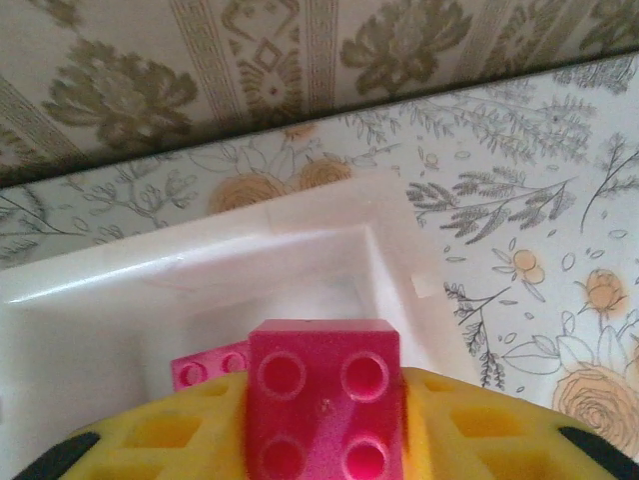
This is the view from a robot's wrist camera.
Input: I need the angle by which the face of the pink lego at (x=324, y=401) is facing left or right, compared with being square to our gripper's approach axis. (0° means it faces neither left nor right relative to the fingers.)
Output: Left by 3 deg
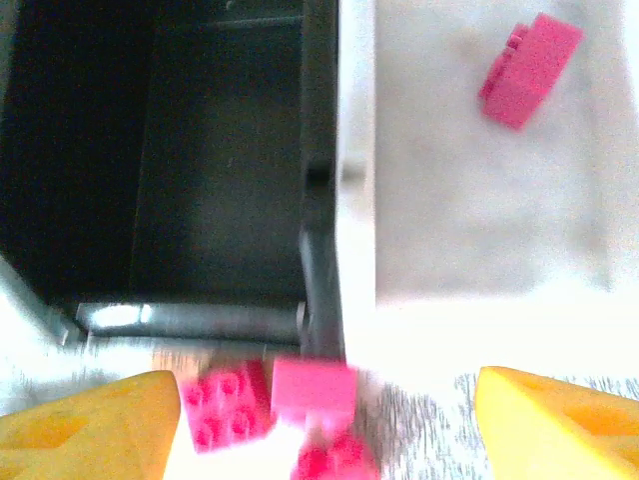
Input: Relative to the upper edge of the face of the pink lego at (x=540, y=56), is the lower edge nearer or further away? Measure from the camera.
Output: Nearer
